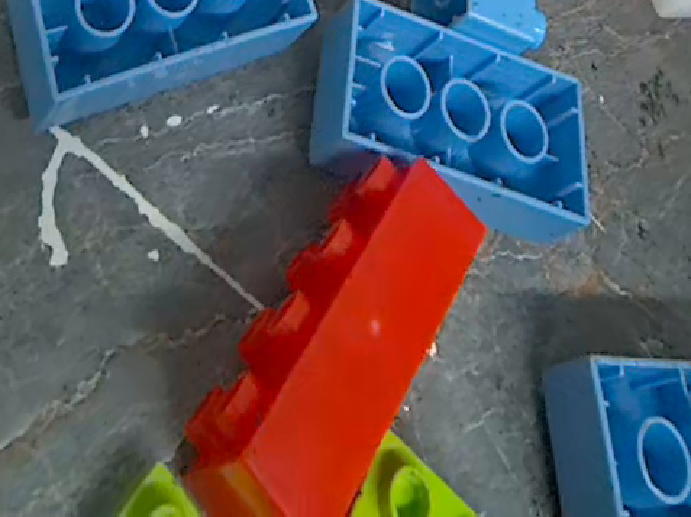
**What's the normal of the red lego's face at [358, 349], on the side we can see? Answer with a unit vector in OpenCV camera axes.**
[0.43, -0.20, -0.88]

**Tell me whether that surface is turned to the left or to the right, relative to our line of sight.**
Right

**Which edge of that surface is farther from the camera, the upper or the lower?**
Upper

